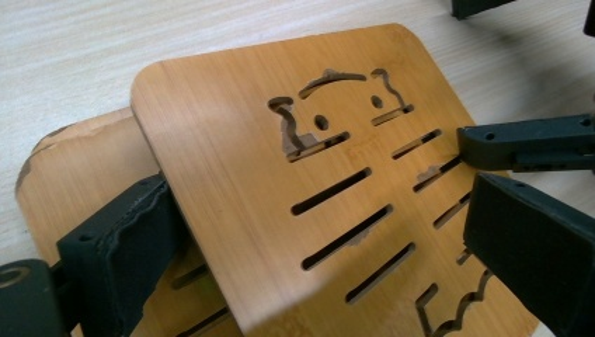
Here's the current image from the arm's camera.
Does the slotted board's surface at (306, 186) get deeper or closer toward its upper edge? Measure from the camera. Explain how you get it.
Normal (right, down, forward): [0.40, -0.32, -0.86]
Result: deeper
